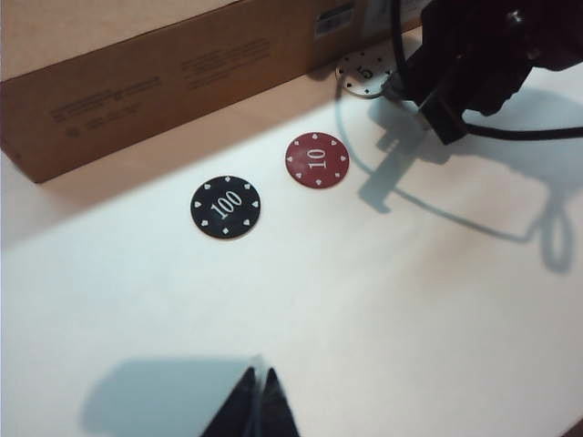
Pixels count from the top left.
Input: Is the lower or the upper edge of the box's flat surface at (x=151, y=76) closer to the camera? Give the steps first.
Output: Normal (right, down, forward): (0.52, 0.76, -0.39)
Result: the upper edge
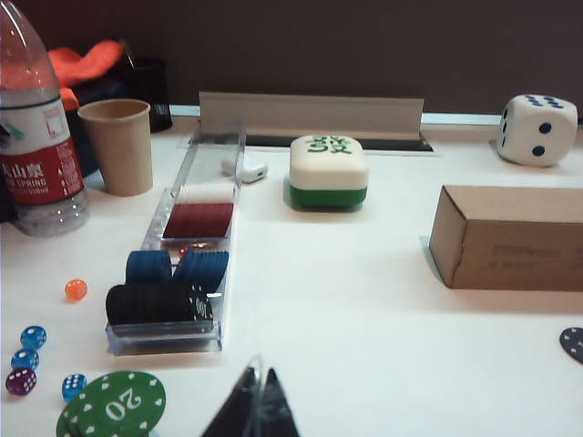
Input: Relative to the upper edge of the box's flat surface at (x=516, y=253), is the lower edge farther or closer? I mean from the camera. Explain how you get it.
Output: Normal (right, down, forward): (-0.02, 0.47, -0.88)
Result: farther
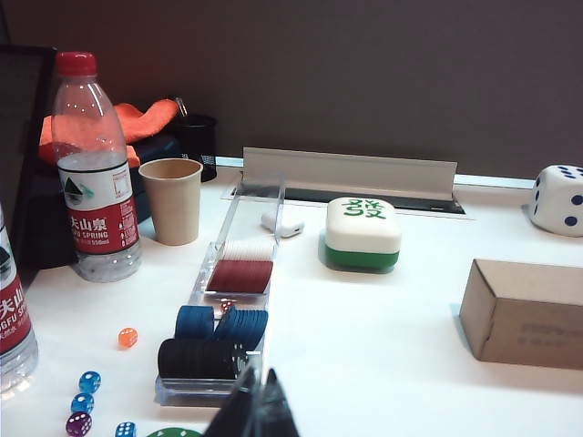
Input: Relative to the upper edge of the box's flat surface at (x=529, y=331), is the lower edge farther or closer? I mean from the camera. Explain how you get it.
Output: Normal (right, down, forward): (-0.10, 0.39, -0.91)
Result: farther
